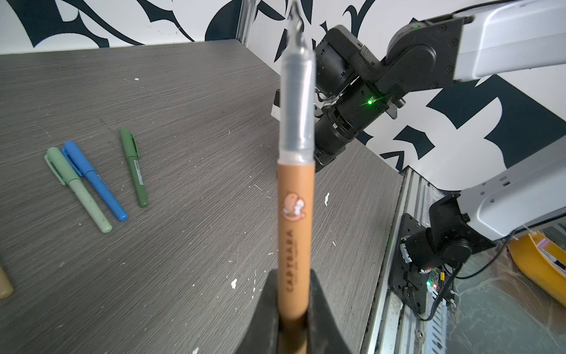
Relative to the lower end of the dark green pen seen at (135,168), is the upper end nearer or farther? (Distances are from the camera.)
Farther
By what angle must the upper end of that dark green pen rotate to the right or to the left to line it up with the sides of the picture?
Turn it 14° to the right
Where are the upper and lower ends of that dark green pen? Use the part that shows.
(124,128) and (144,207)
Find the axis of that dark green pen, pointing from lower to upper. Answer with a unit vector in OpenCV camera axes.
[-0.49, -0.80, 0.36]
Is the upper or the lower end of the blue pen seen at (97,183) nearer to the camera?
The lower end
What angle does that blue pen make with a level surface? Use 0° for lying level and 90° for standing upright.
1°
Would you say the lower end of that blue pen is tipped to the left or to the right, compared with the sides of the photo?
To the right
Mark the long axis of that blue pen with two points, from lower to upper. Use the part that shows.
(125,219) and (63,142)
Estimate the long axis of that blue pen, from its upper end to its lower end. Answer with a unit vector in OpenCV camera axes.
[0.73, 0.67, -0.15]
